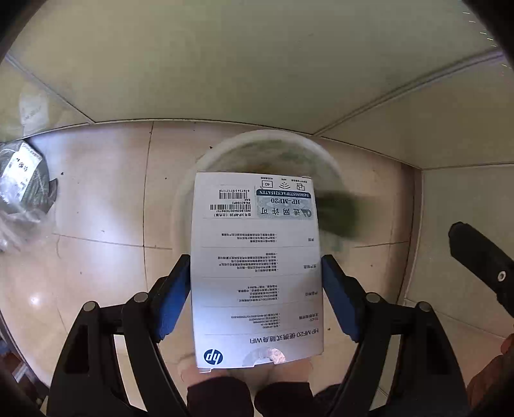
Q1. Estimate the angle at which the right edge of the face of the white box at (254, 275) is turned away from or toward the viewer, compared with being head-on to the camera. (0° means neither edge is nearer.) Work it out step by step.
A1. Normal (right, down, forward): x=0.19, y=-0.32, z=-0.93
Result: 10° away.

